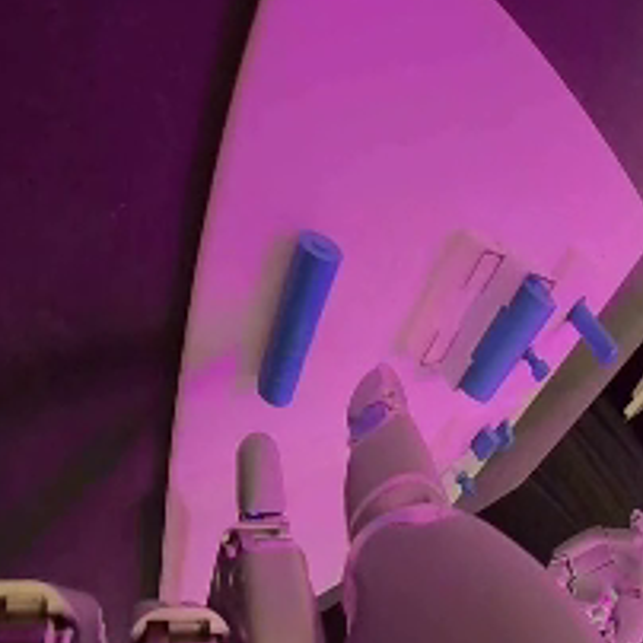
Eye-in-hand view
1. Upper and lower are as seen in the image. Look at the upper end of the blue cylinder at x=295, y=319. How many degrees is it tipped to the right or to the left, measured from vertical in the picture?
17 degrees to the right
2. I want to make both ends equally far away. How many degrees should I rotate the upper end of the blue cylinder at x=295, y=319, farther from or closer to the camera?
turn it 31 degrees farther from the camera
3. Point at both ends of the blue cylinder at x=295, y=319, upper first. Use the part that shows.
x=323, y=235 and x=270, y=403
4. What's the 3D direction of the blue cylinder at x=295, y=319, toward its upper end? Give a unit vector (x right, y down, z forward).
x=0.35, y=-0.80, z=-0.49
